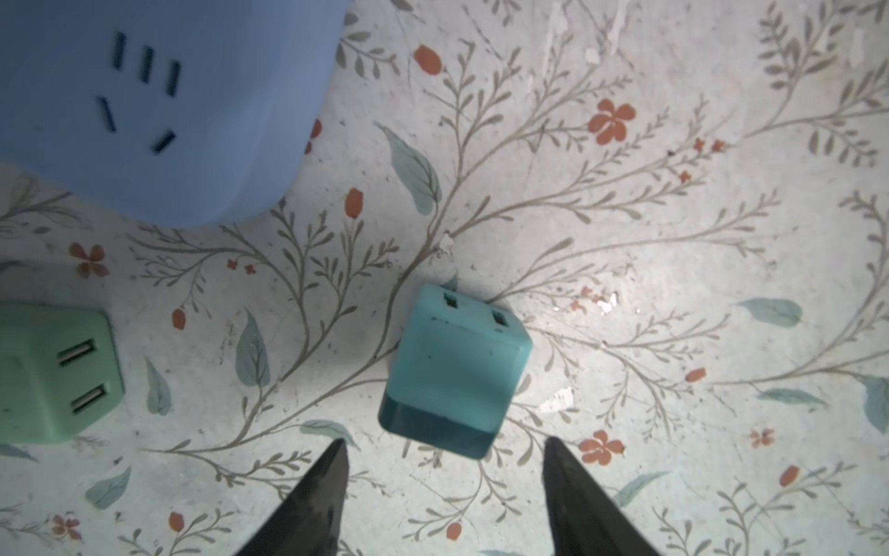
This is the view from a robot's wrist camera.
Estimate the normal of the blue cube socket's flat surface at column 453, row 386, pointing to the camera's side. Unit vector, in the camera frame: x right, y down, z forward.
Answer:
[0.07, 0.27, -0.96]
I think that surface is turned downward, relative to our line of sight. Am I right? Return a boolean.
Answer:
true
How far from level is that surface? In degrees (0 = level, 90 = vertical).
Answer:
4°
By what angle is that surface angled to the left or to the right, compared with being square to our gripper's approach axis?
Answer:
4° to the right
